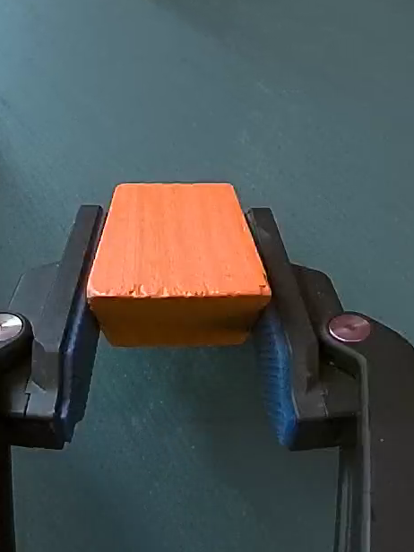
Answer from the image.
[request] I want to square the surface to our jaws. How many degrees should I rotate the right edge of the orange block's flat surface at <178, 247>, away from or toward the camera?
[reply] Turn it 3° away from the camera
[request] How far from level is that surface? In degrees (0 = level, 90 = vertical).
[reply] 33°
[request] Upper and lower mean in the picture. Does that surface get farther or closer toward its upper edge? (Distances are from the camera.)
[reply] Farther
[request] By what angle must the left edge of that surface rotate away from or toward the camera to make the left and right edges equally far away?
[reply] Turn it 5° toward the camera
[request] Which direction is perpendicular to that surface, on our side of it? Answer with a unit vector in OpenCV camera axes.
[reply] [-0.03, -0.81, -0.59]
